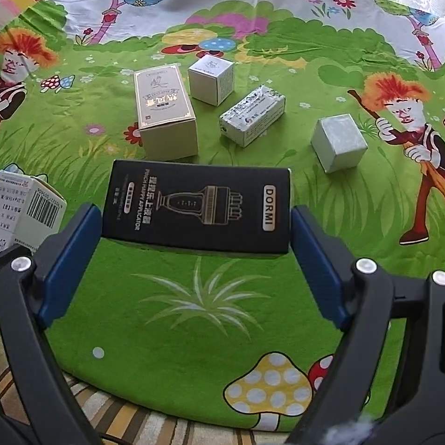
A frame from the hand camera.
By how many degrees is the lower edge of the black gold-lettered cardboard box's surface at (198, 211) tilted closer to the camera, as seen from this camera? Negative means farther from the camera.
15
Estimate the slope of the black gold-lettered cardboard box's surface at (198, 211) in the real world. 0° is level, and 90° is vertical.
11°.
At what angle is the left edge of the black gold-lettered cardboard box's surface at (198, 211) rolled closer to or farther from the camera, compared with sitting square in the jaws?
Farther by 7°.
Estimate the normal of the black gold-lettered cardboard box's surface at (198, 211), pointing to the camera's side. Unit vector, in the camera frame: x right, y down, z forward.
x=-0.04, y=-0.21, z=-0.98
